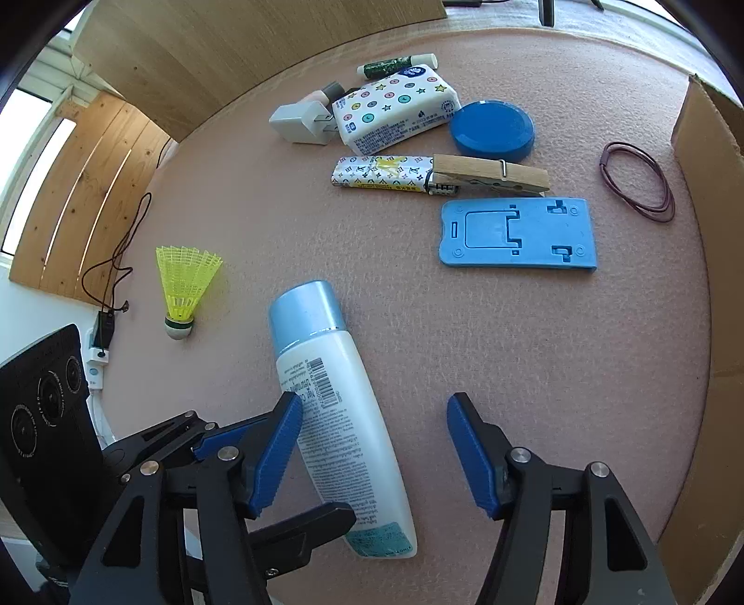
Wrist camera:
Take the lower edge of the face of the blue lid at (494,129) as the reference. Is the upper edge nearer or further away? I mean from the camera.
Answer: further away
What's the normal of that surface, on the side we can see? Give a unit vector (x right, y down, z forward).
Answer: [-0.42, -0.20, -0.89]
